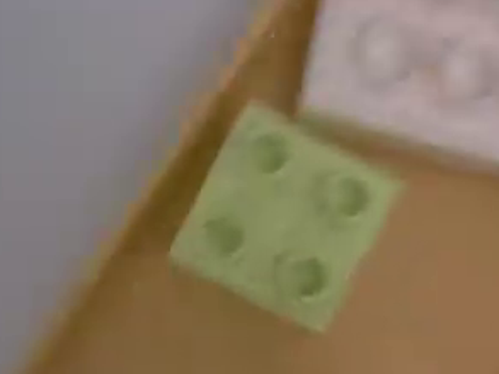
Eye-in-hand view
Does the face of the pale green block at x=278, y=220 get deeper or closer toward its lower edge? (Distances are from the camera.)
Closer
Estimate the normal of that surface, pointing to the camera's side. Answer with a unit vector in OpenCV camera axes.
(-0.02, -0.27, -0.96)
